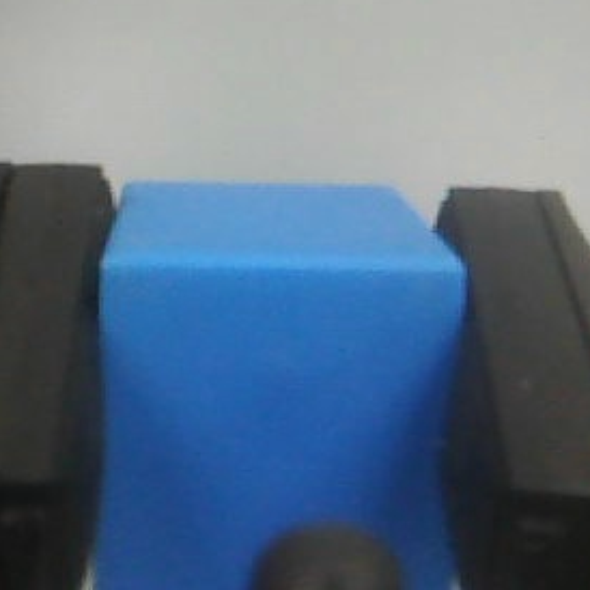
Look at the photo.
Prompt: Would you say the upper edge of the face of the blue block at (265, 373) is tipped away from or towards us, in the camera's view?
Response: Towards us.

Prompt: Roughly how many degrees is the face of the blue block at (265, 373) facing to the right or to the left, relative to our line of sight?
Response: To the right by 2 deg.

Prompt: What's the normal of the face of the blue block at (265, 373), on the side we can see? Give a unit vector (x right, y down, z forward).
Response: (0.05, 0.45, -0.89)

